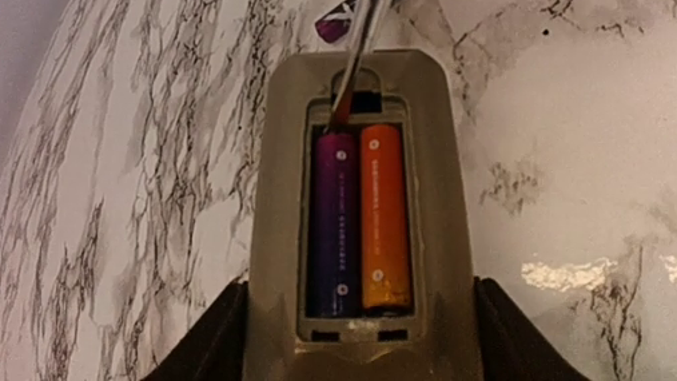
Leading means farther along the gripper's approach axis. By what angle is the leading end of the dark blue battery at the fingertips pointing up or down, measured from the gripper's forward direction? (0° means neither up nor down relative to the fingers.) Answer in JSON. {"direction": "up", "degrees": 29}
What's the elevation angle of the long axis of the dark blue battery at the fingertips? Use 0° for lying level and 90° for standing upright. 4°
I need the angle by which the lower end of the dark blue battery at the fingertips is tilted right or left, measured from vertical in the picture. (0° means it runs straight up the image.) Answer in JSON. {"direction": "left", "degrees": 1}
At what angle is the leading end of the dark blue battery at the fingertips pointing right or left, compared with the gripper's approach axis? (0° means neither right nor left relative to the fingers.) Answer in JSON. {"direction": "none", "degrees": 0}
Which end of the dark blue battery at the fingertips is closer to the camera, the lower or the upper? lower
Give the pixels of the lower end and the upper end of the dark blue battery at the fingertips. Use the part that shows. (333, 318) and (336, 133)
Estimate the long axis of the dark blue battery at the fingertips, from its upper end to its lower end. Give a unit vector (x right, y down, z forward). x=-0.02, y=0.93, z=-0.37
